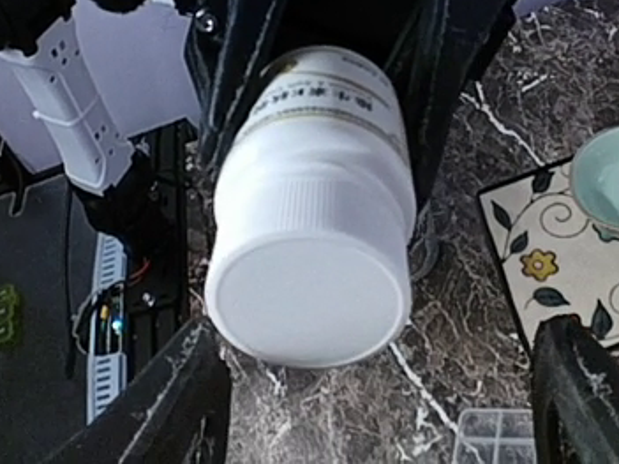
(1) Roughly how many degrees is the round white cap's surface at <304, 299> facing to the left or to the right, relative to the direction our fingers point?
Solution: 4° right
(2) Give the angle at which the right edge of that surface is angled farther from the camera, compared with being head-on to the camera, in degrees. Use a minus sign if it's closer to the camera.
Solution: -3
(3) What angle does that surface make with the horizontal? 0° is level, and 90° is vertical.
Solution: 70°
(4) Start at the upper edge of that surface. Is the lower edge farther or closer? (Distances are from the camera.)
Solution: farther
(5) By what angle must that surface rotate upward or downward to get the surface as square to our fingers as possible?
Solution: turn it 10° down
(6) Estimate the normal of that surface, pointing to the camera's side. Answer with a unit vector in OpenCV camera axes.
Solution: (-0.04, 0.55, -0.84)
